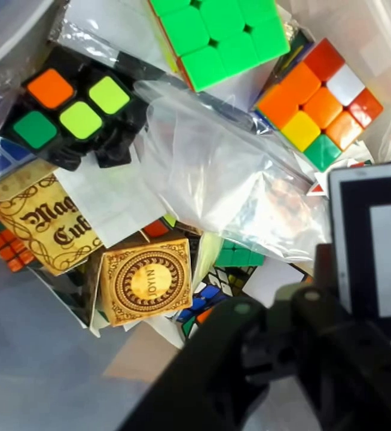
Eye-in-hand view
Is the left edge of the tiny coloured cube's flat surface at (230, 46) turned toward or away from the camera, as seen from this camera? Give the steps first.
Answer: Normal (right, down, forward): [0.16, 0.37, -0.91]
Result: Toward the camera
